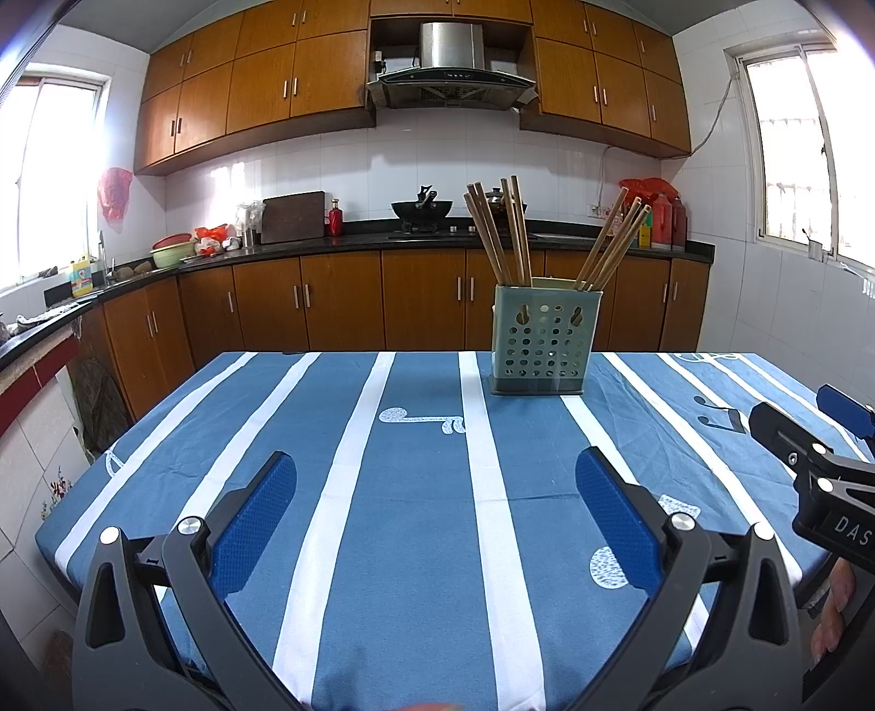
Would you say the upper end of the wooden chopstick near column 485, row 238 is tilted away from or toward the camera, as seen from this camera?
Toward
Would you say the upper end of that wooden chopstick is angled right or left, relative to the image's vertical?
Left
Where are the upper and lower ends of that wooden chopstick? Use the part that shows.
column 467, row 193 and column 502, row 285
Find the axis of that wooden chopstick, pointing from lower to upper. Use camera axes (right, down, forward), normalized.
[-0.39, -0.73, -0.56]
